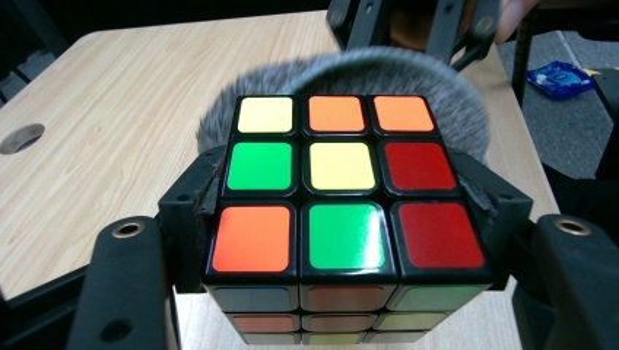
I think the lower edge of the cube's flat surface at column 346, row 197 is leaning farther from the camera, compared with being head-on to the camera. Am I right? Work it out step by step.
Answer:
Normal (right, down, forward): (-0.01, -0.57, -0.82)
Result: No
